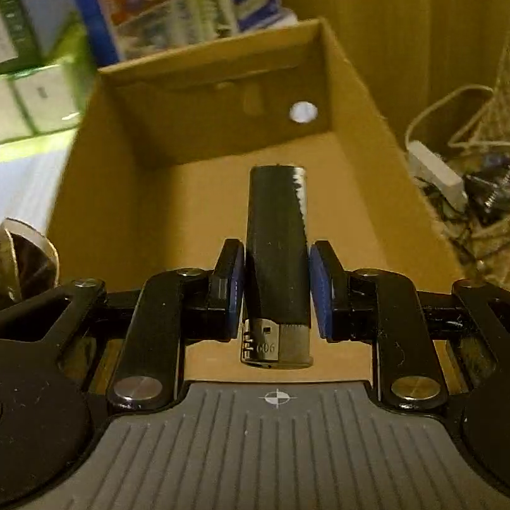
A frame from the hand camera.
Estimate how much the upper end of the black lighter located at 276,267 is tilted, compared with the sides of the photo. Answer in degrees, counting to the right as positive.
0
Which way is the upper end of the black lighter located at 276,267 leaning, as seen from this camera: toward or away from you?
away
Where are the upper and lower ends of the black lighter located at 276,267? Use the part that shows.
276,165 and 276,368
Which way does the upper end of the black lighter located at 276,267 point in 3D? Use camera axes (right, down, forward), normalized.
(0.03, -0.82, 0.57)
